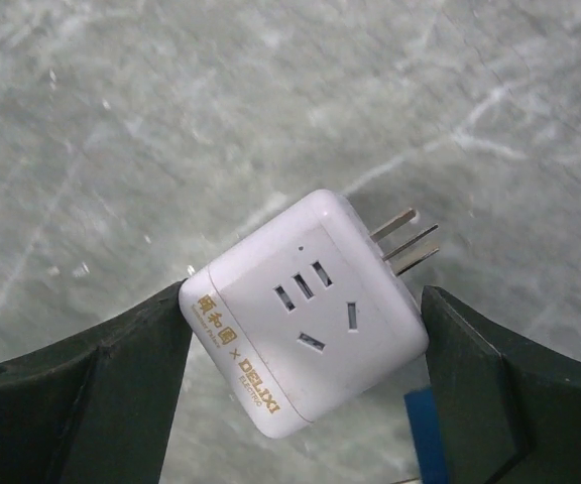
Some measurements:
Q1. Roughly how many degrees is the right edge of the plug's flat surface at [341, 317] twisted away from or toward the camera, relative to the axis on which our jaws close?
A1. 5 degrees toward

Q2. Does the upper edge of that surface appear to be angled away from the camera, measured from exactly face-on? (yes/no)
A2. no

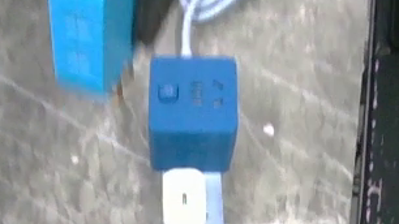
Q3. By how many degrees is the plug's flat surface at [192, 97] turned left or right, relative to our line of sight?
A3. 2 degrees right

